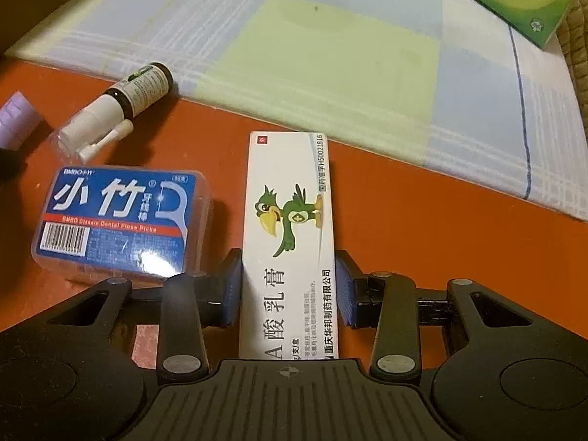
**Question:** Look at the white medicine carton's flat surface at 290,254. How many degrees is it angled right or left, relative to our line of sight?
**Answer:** 1° left.

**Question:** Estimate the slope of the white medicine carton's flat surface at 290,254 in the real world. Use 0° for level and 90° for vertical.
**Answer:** 3°.

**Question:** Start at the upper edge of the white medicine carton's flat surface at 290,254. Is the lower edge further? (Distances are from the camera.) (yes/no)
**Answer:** No.

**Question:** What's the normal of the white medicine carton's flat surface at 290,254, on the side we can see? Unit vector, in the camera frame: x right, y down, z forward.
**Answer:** [0.00, -0.39, -0.92]

